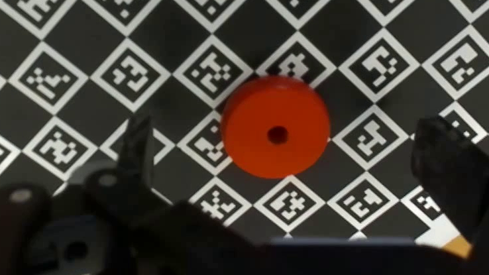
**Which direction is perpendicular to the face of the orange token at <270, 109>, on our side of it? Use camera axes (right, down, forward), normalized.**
[0.07, 0.52, -0.85]

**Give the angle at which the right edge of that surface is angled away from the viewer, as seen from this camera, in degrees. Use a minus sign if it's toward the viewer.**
8

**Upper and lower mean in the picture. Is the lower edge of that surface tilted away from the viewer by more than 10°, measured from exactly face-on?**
Yes

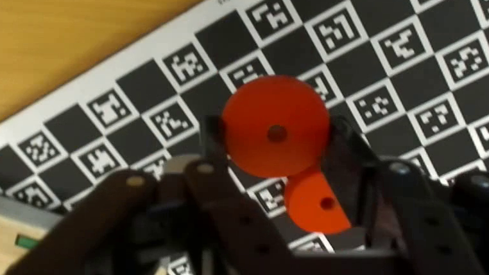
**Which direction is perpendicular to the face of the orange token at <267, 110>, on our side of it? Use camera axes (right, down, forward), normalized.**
[0.08, 0.24, -0.97]

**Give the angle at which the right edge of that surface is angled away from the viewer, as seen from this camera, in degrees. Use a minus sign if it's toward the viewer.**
8

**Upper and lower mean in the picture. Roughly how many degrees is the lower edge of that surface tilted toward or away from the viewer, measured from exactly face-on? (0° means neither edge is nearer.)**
Away from the viewer by 11°

